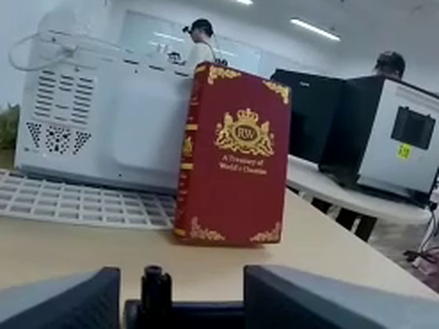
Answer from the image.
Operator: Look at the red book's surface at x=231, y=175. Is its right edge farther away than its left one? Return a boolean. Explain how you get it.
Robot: Normal (right, down, forward): [0.39, -0.05, -0.92]
Result: True
